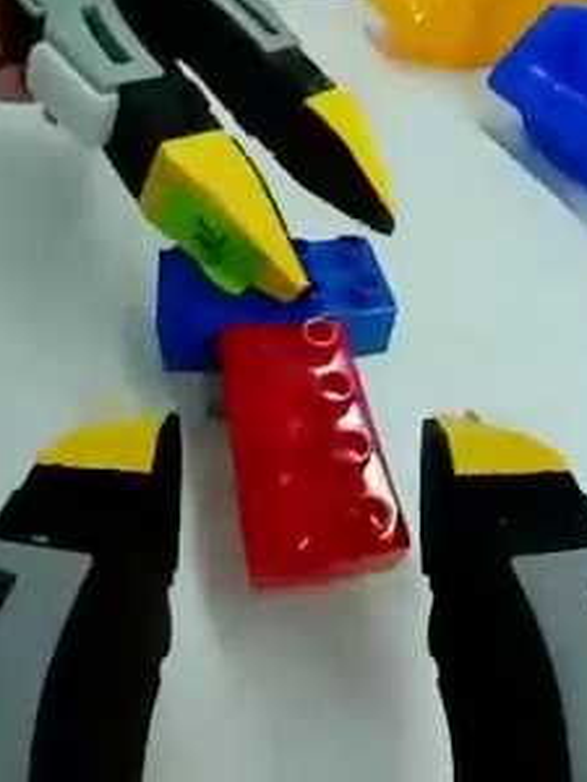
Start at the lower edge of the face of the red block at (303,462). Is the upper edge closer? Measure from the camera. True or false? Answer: false
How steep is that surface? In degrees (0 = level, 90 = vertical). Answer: 11°
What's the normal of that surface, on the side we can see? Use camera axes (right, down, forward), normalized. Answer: (-0.04, -0.42, -0.91)
